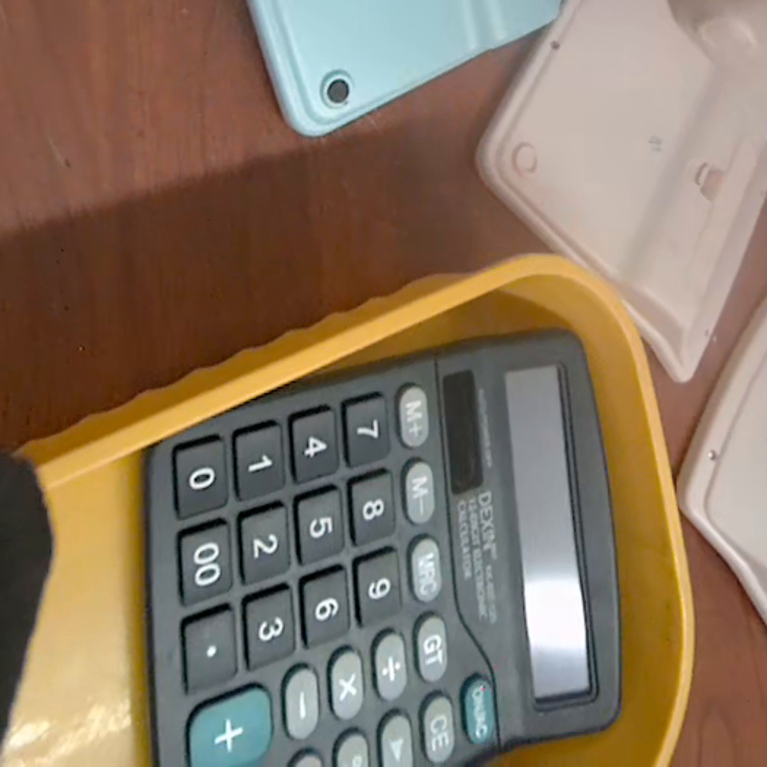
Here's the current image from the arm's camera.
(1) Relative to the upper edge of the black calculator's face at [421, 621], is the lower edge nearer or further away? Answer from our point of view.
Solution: further away
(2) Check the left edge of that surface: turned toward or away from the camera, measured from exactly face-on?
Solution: toward
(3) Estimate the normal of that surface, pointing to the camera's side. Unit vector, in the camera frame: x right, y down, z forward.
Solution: (0.41, 0.19, -0.89)
